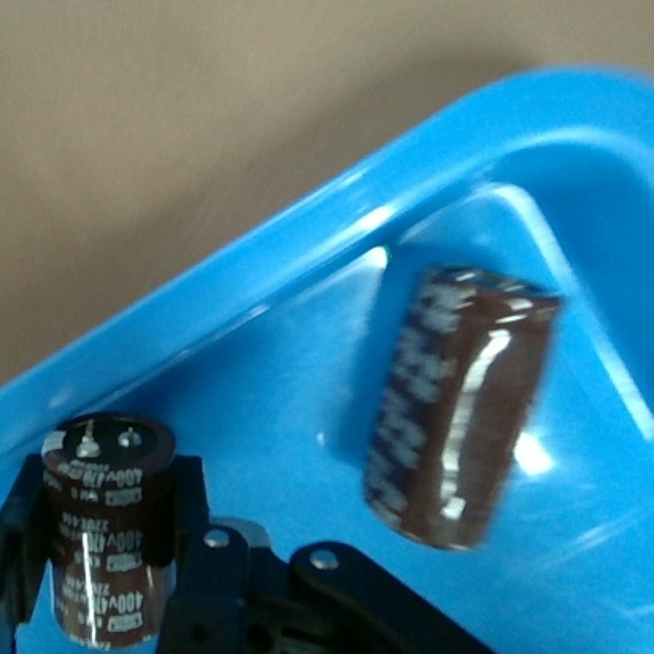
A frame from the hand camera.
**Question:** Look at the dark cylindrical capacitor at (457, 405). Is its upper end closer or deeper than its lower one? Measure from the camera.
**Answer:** closer

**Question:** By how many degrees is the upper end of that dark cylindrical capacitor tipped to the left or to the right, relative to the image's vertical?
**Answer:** to the right by 17°

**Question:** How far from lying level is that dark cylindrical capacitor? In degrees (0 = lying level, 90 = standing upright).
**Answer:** 2°

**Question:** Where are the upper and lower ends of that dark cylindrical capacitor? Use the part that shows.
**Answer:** (497, 273) and (416, 539)

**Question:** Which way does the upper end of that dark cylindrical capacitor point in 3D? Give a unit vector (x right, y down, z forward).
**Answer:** (0.22, -0.94, -0.28)

